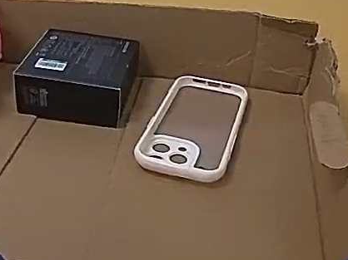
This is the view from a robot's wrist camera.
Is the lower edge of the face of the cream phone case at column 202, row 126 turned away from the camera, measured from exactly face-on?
nope

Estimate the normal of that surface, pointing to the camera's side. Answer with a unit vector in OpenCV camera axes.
x=0.06, y=-0.81, z=-0.58

